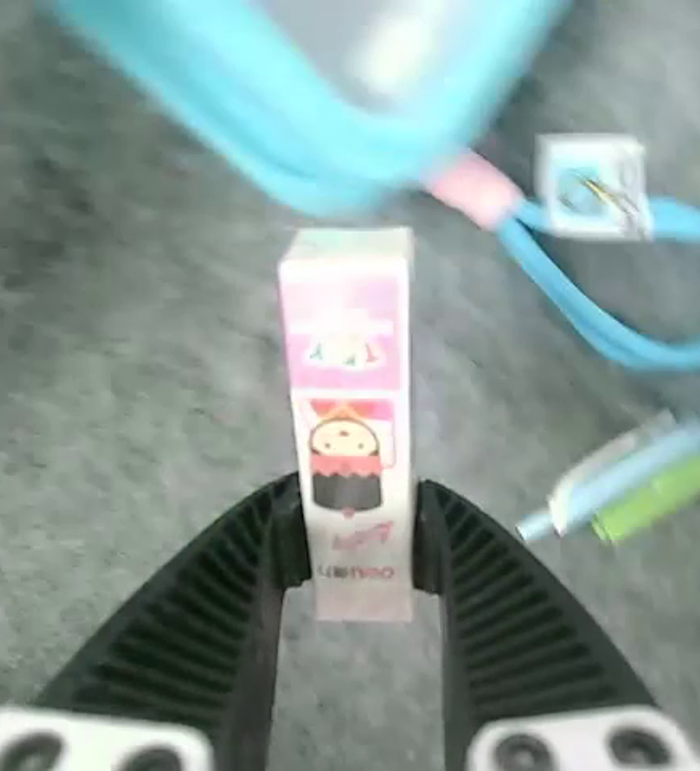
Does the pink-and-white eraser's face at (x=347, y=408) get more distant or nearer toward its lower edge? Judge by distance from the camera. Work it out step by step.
Normal (right, down, forward): x=-0.12, y=0.44, z=-0.89
Result: more distant
